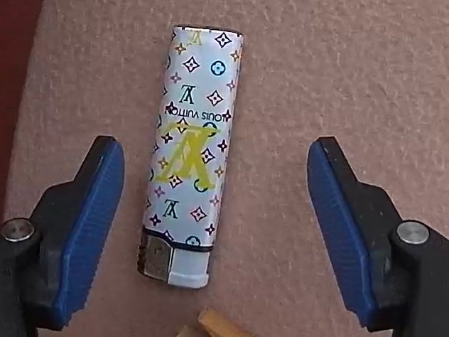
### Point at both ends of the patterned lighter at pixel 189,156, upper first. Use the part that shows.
205,26 and 174,285

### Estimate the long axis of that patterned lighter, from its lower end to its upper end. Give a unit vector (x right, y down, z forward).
x=0.12, y=-0.99, z=-0.10

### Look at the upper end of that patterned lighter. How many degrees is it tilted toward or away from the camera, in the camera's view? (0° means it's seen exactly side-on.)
toward by 5°

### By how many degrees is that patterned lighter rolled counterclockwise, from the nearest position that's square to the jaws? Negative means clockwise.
-7

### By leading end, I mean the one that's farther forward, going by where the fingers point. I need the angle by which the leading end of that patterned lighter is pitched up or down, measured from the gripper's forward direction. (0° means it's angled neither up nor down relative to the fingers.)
up by 64°

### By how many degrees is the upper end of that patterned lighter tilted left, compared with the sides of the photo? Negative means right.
-7

